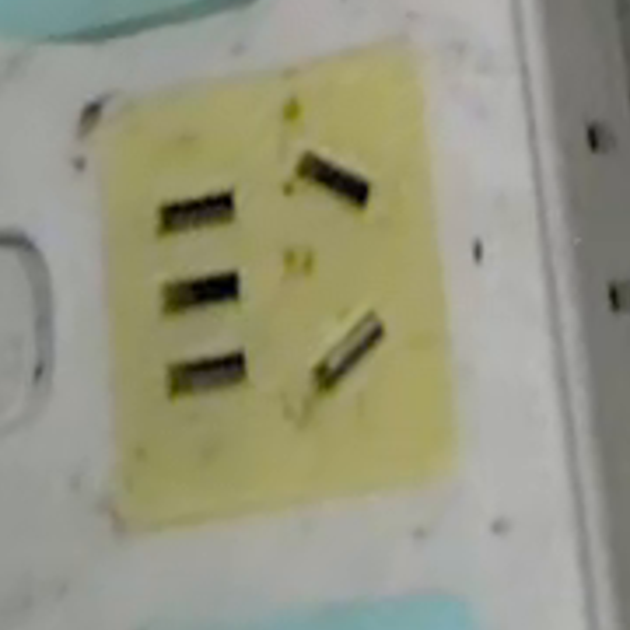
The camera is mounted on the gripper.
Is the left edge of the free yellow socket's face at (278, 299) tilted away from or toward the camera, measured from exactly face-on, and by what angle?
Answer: 24° away
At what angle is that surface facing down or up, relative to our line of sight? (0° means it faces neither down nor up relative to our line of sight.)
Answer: 3° down
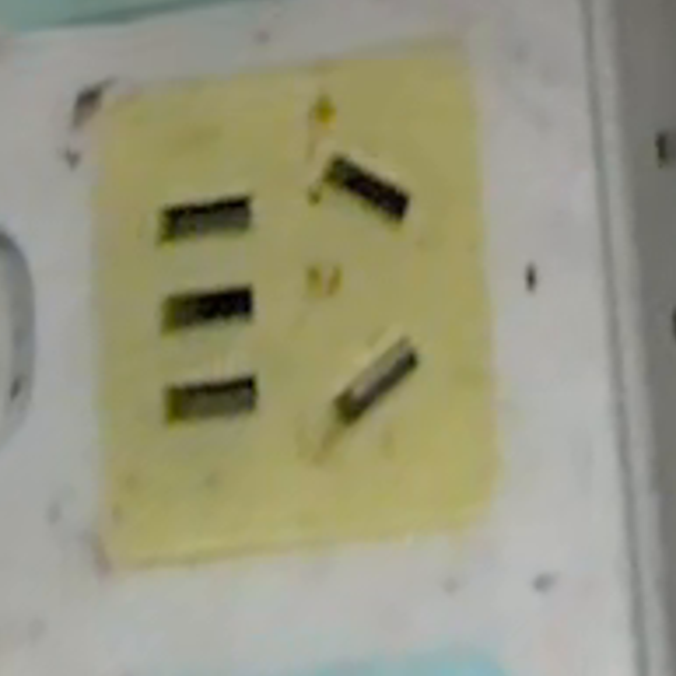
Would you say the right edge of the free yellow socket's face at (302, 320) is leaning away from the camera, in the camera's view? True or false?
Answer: False
